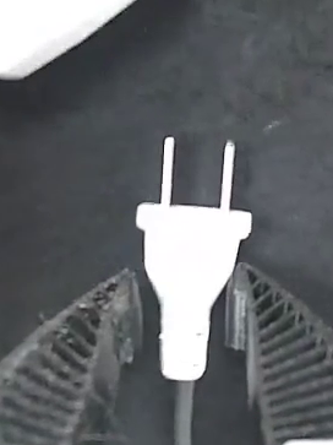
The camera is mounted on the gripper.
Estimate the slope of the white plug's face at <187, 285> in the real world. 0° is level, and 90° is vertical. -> 5°.
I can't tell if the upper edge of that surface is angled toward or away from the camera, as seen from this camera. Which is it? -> Toward the camera.
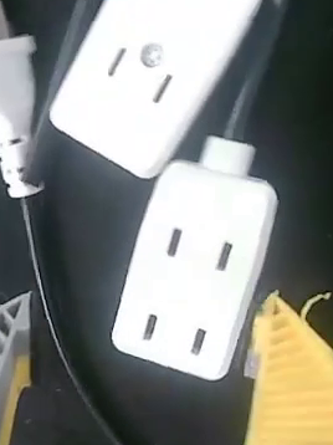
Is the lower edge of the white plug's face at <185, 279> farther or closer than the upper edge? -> Farther.
